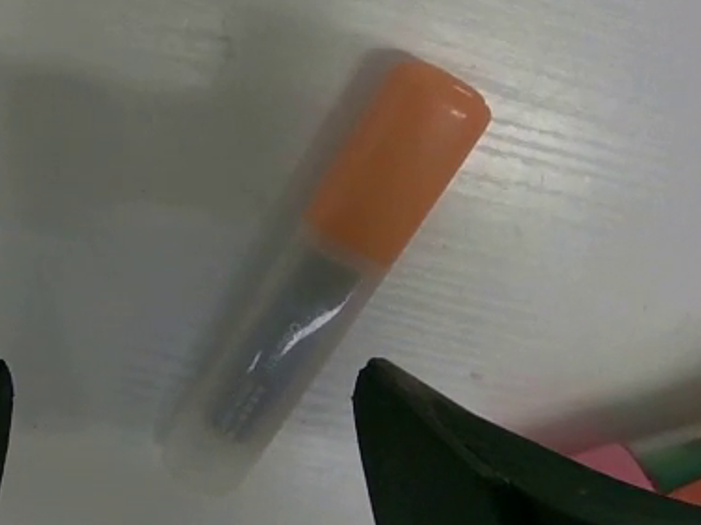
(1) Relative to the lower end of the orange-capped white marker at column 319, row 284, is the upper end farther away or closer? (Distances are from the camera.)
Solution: closer
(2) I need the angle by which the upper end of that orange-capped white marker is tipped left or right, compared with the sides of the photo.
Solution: 32° right
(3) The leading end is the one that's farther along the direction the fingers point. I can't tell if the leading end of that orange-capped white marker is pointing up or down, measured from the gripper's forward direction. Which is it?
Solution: up
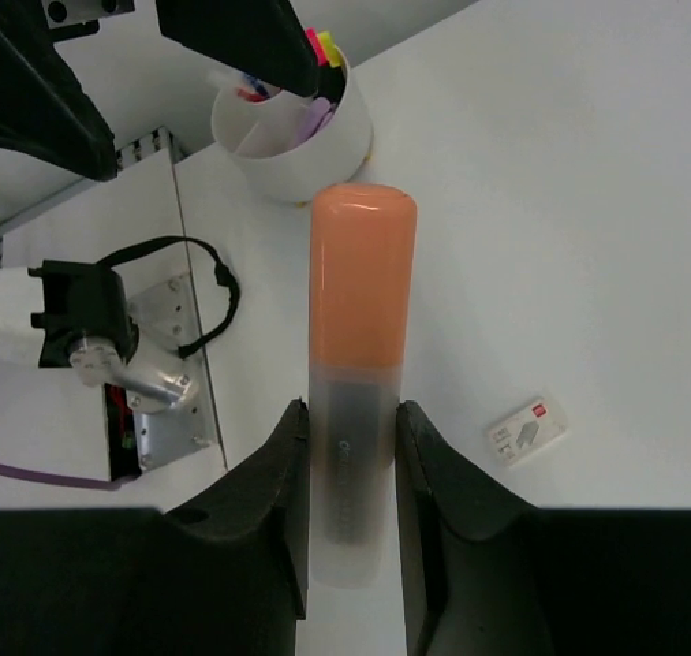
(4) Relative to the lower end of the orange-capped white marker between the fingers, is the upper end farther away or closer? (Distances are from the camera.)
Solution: closer
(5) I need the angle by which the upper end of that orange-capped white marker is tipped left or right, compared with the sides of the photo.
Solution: 3° right
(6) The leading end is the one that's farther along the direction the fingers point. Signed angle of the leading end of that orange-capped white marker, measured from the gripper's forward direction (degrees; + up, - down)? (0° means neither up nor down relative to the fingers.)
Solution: 62
